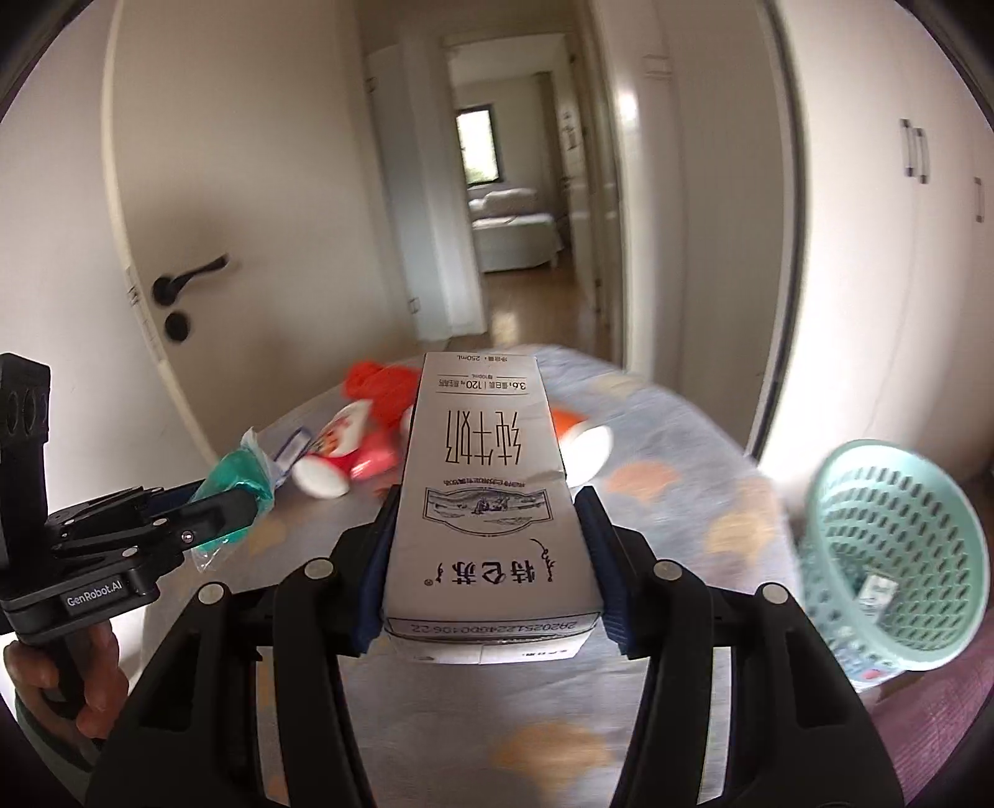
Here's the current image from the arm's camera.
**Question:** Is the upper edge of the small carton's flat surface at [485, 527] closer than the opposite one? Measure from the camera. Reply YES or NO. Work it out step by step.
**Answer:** Normal (right, down, forward): [0.08, -0.82, -0.56]
Result: NO

